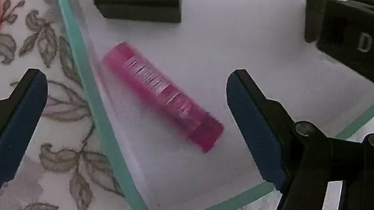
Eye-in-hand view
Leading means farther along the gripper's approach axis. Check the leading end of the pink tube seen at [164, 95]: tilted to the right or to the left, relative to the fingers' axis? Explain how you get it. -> Ends: left [111, 48]; right [218, 141]
Axis, right to left (right, down, forward): [-0.75, -0.66, 0.01]
Fingers: [-0.18, -0.60, 0.78]
Result: left
